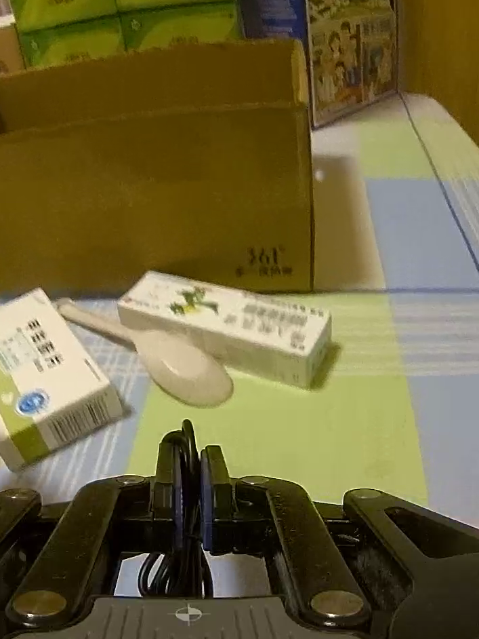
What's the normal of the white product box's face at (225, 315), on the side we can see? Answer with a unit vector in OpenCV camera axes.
(-0.09, -0.76, -0.65)
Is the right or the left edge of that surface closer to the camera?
Right.
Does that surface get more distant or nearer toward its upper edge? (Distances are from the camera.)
More distant.
